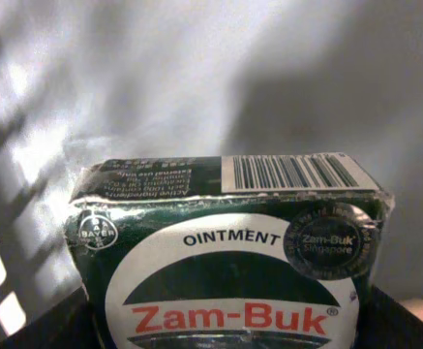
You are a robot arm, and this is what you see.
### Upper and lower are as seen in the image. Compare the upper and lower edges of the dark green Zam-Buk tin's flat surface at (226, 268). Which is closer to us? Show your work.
Normal (right, down, forward): [-0.05, 0.33, -0.94]
Result: the upper edge

